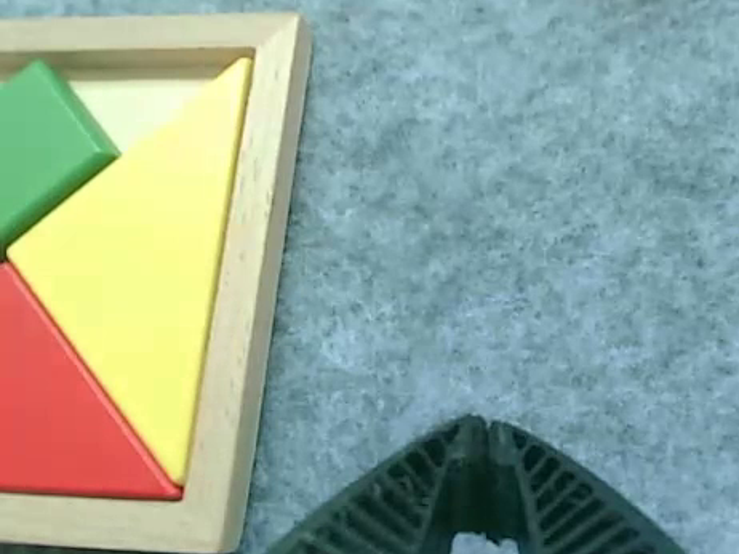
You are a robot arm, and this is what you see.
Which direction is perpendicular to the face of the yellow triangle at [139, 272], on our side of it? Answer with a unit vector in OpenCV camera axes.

[-0.29, -0.29, -0.91]

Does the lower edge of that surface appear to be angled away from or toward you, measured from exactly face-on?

Toward.

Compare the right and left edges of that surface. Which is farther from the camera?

Left.

